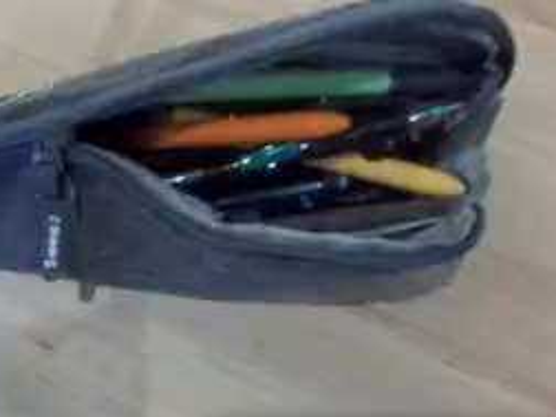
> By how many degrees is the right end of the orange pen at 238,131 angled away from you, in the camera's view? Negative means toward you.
0
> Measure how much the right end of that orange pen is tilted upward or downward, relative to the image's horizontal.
Upward by 4 degrees.
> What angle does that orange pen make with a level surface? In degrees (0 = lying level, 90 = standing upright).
2 degrees.
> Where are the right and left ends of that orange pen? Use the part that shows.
349,122 and 135,139
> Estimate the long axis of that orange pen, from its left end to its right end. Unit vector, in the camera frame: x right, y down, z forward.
(1.00, -0.01, 0.04)
